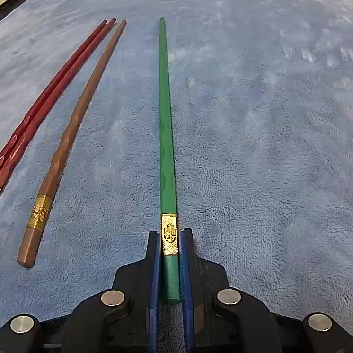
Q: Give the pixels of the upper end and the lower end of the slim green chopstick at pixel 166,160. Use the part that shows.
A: 162,17 and 172,304
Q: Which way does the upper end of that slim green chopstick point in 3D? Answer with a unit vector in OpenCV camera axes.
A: (-0.05, -0.81, 0.58)
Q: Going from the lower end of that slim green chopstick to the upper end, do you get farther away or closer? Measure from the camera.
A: Farther away
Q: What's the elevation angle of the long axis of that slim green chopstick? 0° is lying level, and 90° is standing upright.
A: 1°
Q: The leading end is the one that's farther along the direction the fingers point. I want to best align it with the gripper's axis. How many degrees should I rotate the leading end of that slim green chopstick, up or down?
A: Turn it down by 38°
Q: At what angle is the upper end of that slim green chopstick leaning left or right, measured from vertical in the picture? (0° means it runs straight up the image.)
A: Left by 2°
